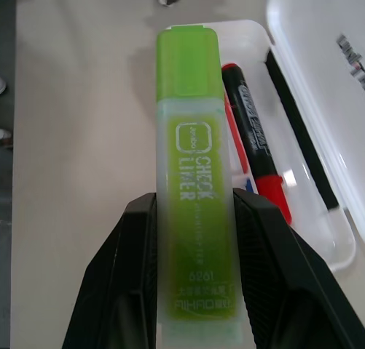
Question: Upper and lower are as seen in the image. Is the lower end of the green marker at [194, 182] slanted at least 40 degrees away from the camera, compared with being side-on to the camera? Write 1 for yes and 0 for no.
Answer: 0

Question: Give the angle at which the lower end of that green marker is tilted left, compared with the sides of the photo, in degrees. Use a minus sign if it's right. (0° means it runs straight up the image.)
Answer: -2

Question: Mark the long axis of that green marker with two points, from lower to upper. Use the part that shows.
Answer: [201, 344] and [187, 26]

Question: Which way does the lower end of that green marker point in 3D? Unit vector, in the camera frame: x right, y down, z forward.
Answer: x=0.03, y=0.96, z=-0.27

